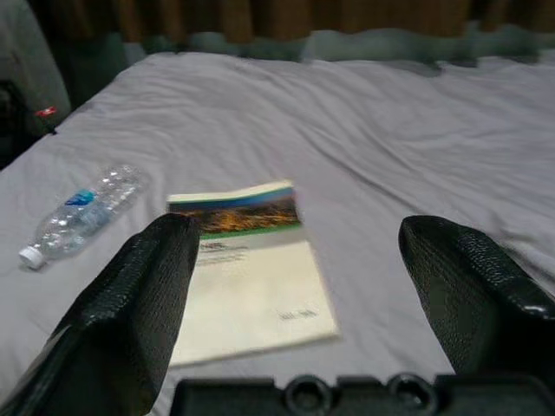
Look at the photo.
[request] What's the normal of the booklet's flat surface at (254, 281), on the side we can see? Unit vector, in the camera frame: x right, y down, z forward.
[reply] (-0.04, -0.78, -0.62)
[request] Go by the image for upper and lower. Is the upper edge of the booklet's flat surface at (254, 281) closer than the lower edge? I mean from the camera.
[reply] no
